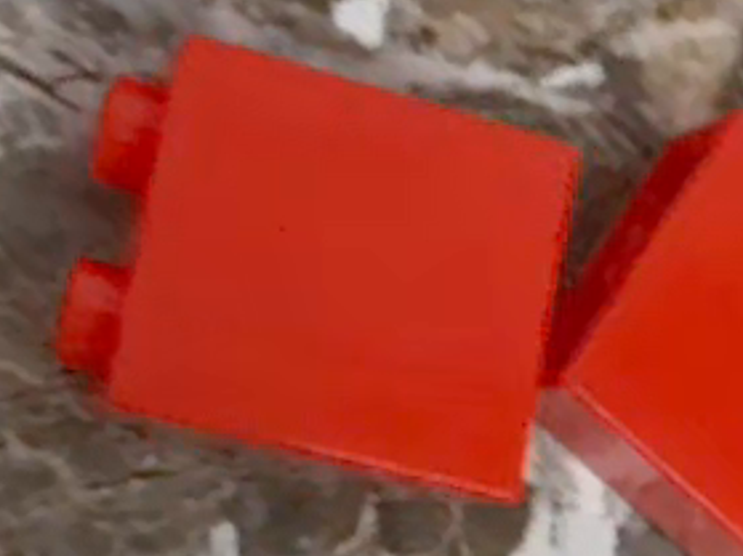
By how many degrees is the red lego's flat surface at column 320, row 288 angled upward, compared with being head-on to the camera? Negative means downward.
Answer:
7
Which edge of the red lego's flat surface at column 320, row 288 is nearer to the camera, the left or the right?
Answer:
left
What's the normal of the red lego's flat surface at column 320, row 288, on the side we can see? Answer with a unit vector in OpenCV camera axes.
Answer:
(0.27, -0.13, -0.95)
